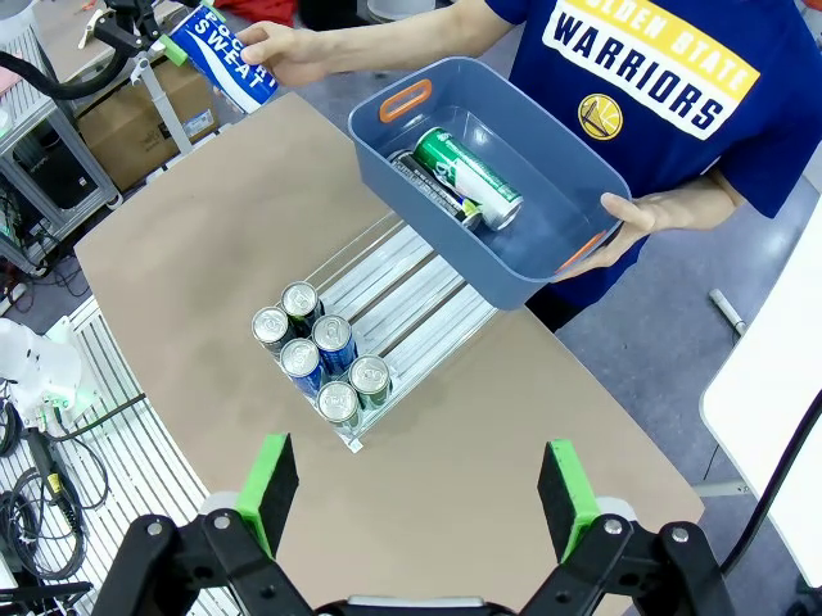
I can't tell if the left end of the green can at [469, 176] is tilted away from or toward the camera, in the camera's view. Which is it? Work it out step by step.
Ends: left [422, 137]; right [515, 217]
Axis, right to left (right, down, forward): x=-0.71, y=-0.69, z=0.13
Result: away
